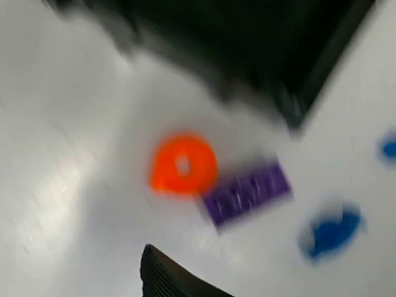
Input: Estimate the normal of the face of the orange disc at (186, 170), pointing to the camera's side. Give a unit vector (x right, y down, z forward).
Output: [0.17, -0.05, -0.98]
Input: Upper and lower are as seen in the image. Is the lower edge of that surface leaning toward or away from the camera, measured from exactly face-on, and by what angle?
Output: 0 degrees
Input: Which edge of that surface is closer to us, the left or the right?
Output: Left
